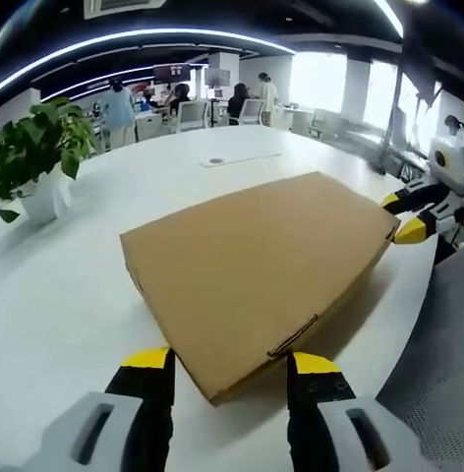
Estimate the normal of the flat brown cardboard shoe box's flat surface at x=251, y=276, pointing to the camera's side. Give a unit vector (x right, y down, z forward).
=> x=0.02, y=-0.77, z=-0.64
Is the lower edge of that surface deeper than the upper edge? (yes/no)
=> no
